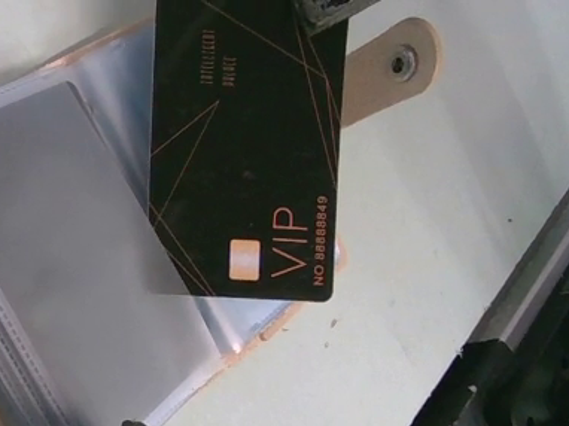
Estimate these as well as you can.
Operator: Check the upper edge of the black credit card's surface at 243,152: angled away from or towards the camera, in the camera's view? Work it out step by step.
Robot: Normal (right, down, forward): [0.37, -0.14, -0.92]
Result: away
